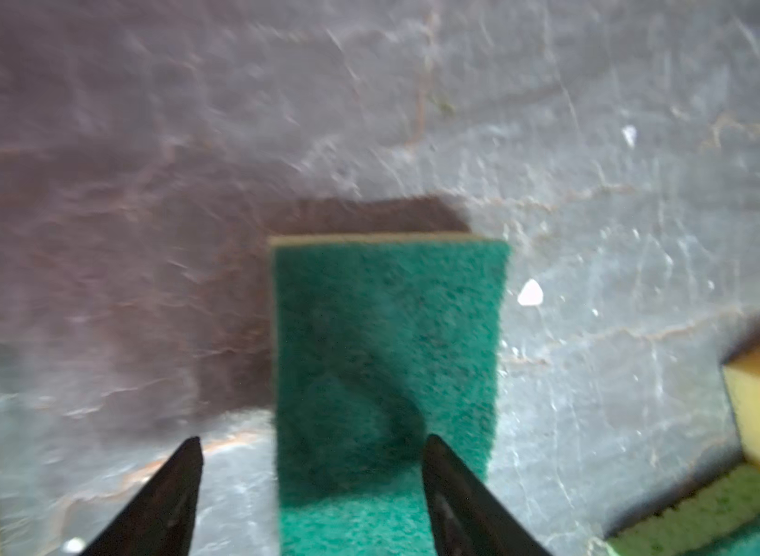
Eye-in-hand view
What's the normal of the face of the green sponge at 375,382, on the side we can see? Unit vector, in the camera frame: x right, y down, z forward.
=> x=0.26, y=0.17, z=-0.95
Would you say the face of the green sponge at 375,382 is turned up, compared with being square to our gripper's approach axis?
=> Yep
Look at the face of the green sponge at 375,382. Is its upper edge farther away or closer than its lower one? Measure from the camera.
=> Closer
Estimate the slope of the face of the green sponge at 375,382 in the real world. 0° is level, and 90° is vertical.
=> 1°
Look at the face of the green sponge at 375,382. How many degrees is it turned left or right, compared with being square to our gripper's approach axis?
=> Right by 3°
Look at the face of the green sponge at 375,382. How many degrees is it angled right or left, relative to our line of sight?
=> Right by 15°
